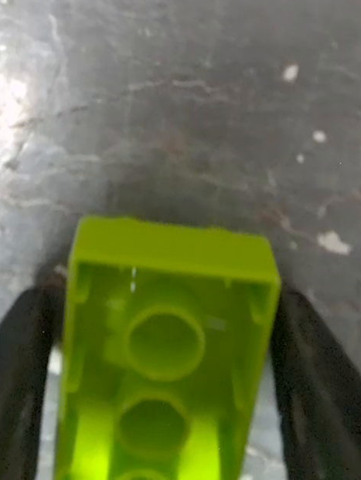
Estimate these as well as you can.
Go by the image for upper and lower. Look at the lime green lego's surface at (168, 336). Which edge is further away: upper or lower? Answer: The lower edge.
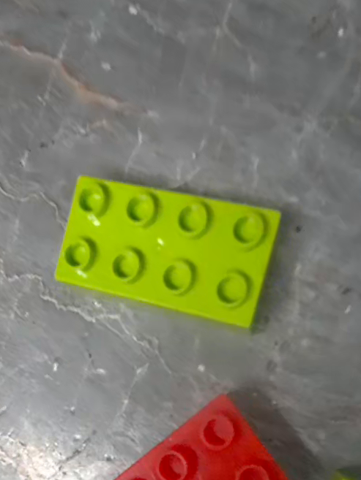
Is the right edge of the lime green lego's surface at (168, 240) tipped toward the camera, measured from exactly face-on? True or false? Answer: True.
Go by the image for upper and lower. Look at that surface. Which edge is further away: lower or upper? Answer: The upper edge.
